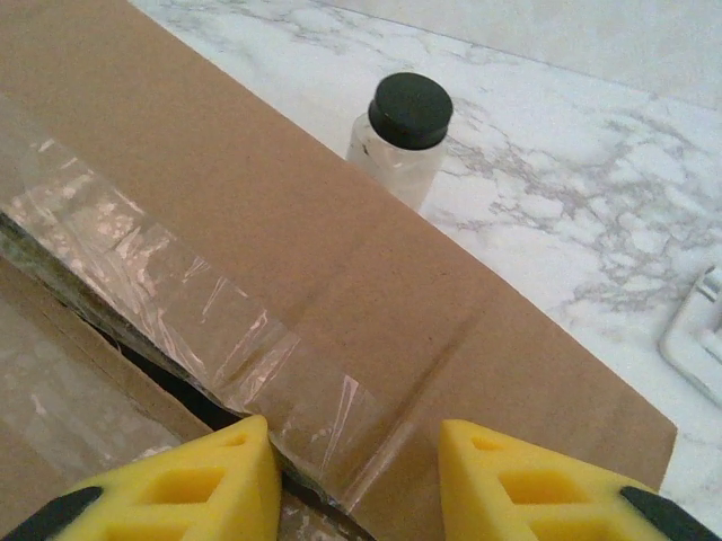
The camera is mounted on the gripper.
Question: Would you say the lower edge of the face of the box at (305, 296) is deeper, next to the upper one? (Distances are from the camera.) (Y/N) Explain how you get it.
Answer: Normal (right, down, forward): (0.23, -0.43, -0.87)
Result: N

